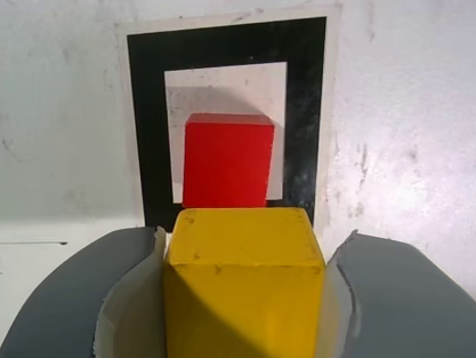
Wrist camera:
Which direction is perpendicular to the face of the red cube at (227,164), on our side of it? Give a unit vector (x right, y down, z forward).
[0.00, 0.21, -0.98]
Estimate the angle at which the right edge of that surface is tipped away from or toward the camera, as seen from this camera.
toward by 1°
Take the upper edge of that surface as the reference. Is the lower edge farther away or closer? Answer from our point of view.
farther away
